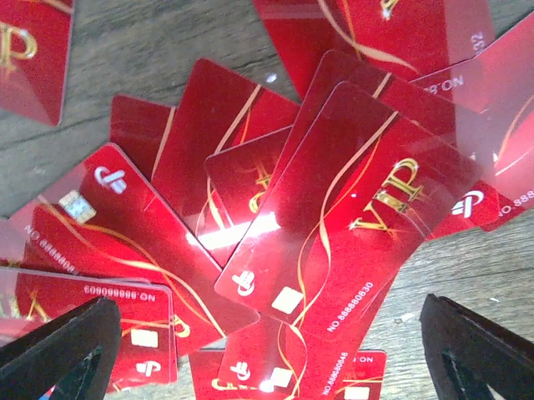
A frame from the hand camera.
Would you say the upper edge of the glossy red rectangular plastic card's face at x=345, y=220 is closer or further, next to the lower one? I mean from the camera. closer
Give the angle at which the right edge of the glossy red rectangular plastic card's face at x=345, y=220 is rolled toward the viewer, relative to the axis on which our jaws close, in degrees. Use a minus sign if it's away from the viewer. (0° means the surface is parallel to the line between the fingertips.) 1
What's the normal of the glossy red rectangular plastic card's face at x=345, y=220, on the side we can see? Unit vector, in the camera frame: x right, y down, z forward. (-0.03, 0.40, -0.91)
